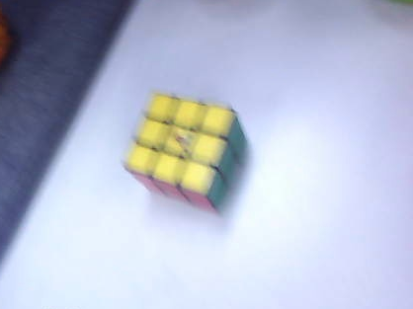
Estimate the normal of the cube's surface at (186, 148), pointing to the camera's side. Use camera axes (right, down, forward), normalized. x=-0.20, y=-0.32, z=-0.93
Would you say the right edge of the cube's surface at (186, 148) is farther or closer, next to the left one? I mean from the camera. Closer
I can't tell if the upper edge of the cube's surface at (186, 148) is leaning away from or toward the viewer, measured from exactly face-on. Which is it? Away
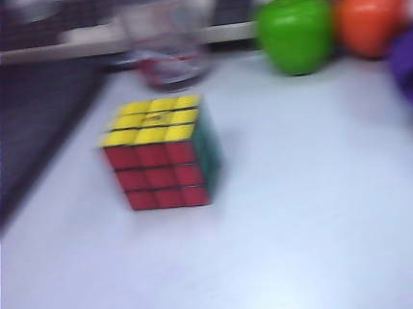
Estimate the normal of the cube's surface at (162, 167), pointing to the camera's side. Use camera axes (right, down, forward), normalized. x=-0.15, y=0.61, z=-0.78
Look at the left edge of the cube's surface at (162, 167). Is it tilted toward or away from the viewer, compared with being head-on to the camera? Away
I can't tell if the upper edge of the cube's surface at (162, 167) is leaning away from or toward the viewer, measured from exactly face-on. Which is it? Toward
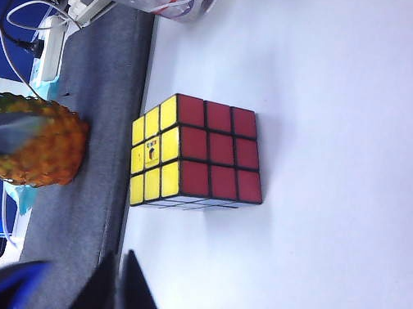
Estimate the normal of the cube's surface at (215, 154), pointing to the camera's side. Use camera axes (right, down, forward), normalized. x=0.58, y=-0.19, z=-0.79
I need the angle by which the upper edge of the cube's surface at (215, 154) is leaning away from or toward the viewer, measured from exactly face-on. 13° away
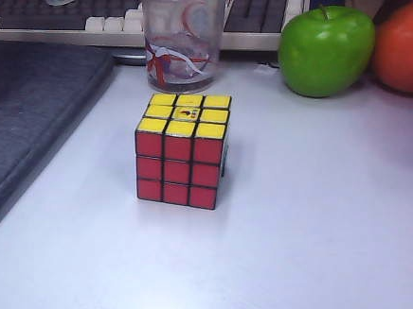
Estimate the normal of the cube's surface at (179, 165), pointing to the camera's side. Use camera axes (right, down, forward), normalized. x=-0.14, y=0.53, z=-0.84
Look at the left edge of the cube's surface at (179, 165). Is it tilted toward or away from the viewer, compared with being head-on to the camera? Away
